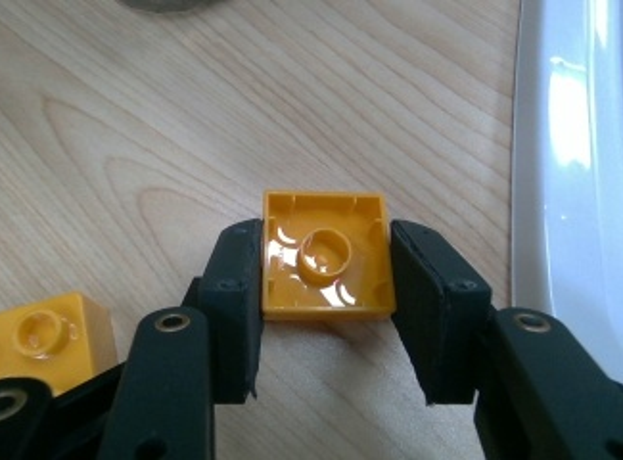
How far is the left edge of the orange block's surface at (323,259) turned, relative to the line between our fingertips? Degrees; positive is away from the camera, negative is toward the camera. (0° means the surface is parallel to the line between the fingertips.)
-6
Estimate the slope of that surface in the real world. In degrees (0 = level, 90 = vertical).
3 degrees
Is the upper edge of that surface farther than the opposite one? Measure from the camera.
Yep
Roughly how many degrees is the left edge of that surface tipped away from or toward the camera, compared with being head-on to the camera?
11 degrees toward
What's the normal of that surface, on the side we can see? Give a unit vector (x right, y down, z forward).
(0.15, -0.43, -0.89)
